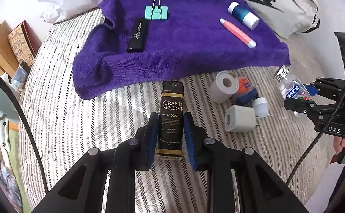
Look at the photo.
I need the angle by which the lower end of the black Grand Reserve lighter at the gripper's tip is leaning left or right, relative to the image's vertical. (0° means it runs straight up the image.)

Left by 5°

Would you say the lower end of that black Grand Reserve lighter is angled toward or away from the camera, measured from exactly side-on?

Toward the camera

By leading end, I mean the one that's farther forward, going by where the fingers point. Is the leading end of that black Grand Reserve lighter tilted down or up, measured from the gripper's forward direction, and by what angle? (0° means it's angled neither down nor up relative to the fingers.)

Up by 45°

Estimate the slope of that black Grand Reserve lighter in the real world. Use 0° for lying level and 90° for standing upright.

1°

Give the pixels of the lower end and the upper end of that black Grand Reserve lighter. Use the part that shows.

(168, 157) and (174, 81)

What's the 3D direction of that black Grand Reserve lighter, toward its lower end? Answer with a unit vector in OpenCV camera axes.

x=-0.07, y=0.94, z=-0.34

